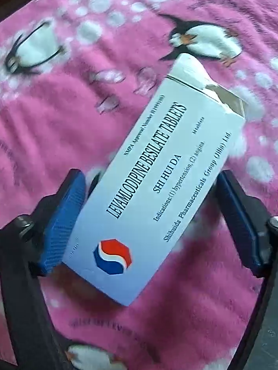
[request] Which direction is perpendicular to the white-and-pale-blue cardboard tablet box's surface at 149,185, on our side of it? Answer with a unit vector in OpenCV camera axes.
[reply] (-0.09, 0.00, -1.00)
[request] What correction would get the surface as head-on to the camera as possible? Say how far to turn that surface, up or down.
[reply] 0°
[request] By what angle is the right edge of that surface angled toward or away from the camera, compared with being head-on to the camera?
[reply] toward the camera by 3°
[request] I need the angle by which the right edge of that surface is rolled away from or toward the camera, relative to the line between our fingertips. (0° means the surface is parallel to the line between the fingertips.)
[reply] toward the camera by 3°
